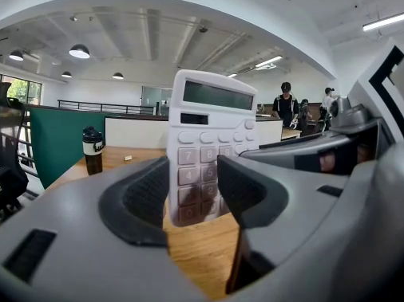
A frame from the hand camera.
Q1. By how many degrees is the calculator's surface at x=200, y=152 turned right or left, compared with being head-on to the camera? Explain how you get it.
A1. Normal (right, down, forward): [0.44, 0.10, -0.89]
Result: right by 26°

